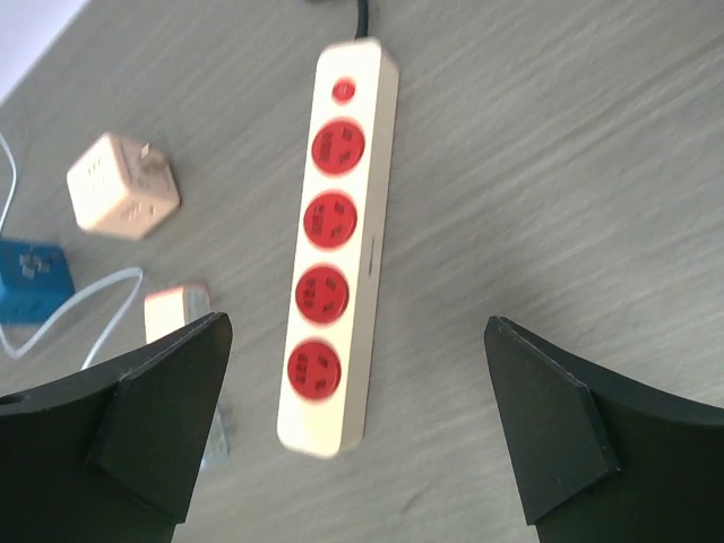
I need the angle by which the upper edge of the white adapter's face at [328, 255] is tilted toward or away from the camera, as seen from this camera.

away from the camera by 8 degrees

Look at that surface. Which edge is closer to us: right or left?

the right edge

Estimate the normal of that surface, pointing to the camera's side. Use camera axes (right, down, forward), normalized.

[-0.42, -0.09, -0.90]

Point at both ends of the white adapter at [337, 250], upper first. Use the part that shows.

[356, 36] and [319, 457]

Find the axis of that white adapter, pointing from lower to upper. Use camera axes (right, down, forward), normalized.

[0.08, -0.99, 0.05]

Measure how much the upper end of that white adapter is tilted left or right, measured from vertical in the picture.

right by 5 degrees

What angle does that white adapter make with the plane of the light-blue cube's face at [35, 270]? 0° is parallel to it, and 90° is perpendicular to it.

34 degrees

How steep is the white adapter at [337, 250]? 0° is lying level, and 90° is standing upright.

0 degrees

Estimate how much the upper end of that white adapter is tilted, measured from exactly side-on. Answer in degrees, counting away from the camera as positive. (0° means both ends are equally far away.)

7

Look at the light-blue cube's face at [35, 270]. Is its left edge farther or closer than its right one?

closer

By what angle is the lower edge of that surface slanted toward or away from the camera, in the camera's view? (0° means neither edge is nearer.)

toward the camera by 34 degrees

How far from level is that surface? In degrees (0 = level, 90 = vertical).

89 degrees

